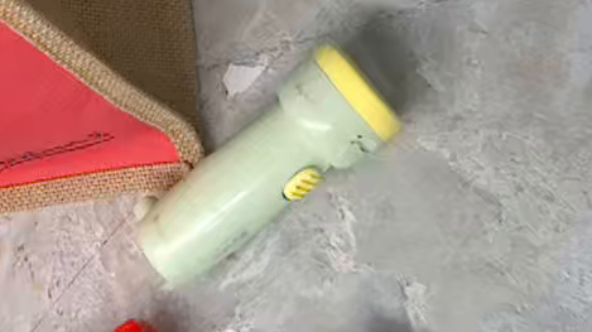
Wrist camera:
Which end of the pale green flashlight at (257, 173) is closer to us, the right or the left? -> The right end.
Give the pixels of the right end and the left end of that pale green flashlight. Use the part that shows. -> (366, 78) and (152, 265)
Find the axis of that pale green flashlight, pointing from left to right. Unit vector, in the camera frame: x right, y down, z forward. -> [0.75, -0.63, -0.20]
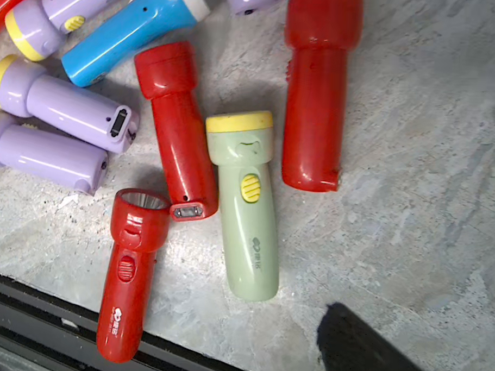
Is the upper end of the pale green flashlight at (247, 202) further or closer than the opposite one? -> Closer.
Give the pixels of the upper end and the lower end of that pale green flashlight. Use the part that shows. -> (241, 113) and (254, 300)
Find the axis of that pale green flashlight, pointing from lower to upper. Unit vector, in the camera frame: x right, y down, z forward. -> [-0.04, -0.97, -0.23]
